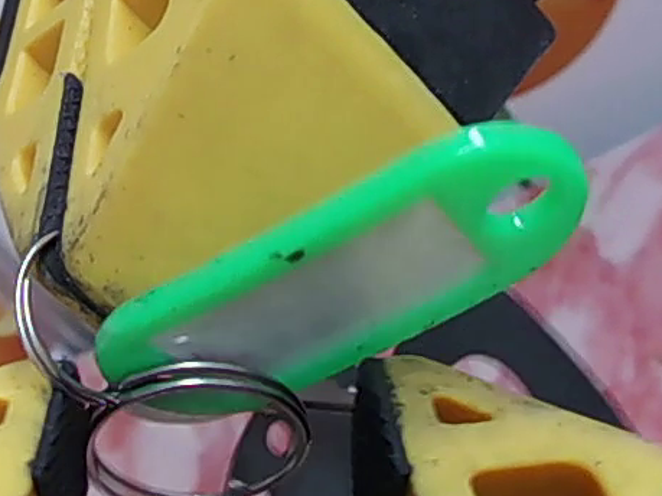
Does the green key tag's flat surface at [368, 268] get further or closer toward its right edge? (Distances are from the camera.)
further
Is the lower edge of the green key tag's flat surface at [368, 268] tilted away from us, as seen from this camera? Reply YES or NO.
YES
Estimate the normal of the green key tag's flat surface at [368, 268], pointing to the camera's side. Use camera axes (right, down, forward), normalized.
(0.17, 0.72, -0.67)
